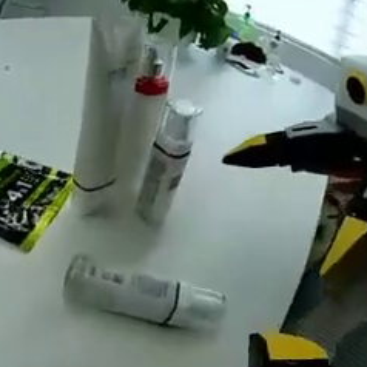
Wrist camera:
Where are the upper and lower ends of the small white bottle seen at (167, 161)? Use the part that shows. (185, 100) and (147, 221)
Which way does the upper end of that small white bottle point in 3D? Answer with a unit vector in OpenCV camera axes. x=0.32, y=-0.82, z=-0.47
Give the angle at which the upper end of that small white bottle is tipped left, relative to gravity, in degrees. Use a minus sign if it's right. 1
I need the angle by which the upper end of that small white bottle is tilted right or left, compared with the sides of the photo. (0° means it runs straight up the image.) right by 18 degrees
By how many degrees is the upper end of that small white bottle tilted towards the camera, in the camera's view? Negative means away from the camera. 26
